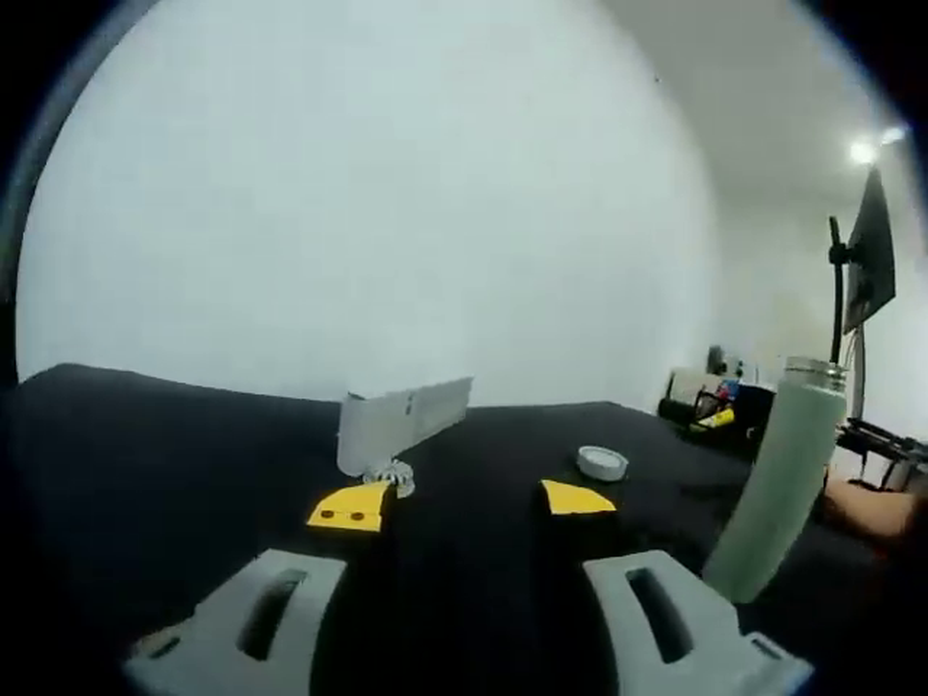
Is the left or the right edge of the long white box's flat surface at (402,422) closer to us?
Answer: The left edge
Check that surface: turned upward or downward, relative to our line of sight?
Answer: Downward
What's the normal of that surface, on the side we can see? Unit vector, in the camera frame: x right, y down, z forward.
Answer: [0.91, 0.22, -0.36]
